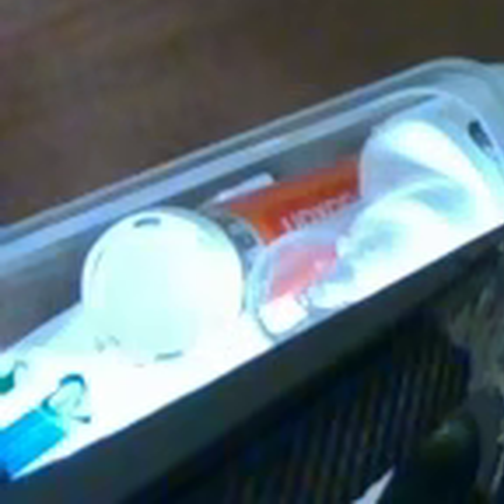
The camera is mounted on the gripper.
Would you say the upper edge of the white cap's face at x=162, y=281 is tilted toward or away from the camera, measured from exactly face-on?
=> toward
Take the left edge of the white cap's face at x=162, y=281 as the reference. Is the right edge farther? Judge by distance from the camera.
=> no
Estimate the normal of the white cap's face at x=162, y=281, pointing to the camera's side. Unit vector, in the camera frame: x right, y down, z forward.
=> [-0.61, 0.27, -0.74]
